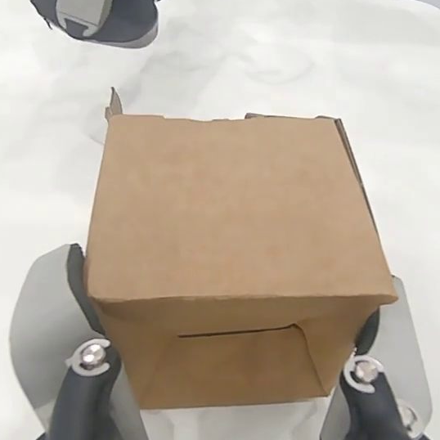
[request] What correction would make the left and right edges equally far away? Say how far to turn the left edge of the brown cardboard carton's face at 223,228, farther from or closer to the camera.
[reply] turn it 1 deg farther from the camera
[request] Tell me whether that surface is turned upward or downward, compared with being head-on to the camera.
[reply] upward
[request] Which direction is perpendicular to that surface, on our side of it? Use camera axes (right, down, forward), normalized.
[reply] x=0.01, y=-0.68, z=-0.73
